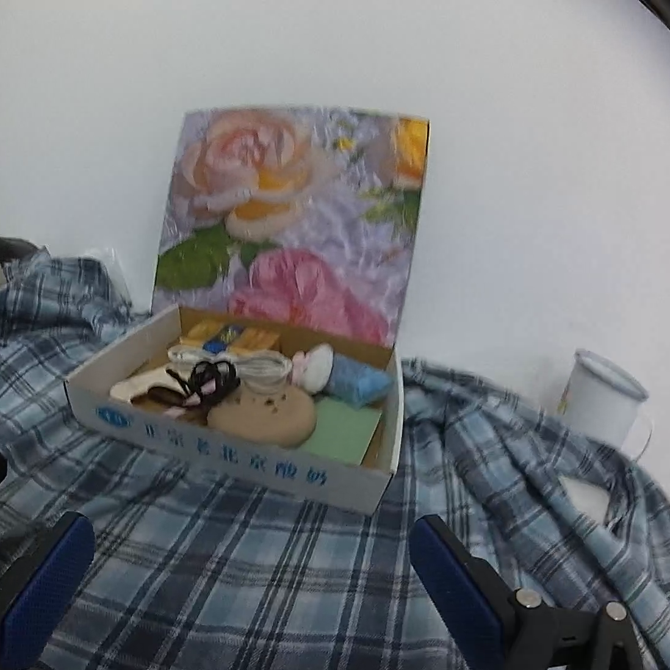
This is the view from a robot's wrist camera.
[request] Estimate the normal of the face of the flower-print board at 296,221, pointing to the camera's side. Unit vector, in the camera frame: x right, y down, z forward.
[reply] x=-0.17, y=0.07, z=-0.98
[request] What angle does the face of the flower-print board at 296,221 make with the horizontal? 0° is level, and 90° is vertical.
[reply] 75°
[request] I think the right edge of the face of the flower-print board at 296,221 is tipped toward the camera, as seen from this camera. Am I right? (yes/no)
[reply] yes
